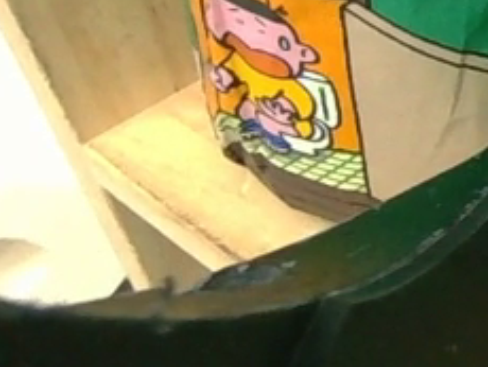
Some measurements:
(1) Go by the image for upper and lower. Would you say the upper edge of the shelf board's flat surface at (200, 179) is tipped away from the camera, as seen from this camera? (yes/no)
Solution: Yes.
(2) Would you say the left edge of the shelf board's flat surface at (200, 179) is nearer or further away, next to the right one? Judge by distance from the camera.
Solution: Further away.
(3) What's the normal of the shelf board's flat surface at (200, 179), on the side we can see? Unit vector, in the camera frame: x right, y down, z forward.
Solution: [-0.33, -0.60, -0.73]
